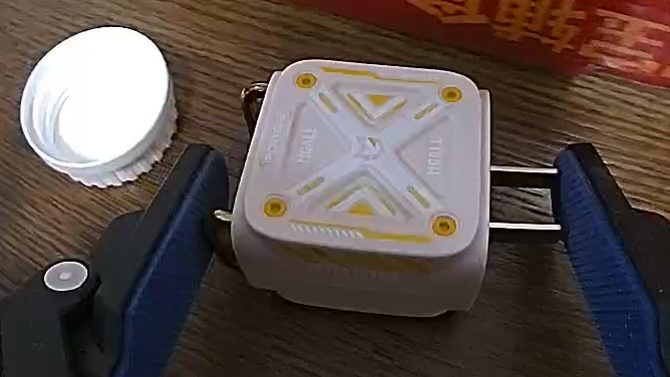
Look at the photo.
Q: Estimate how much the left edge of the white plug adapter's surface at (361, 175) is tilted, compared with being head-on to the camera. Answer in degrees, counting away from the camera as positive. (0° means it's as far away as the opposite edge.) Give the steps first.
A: Normal (right, down, forward): [-0.06, -0.45, -0.89]
Result: 2
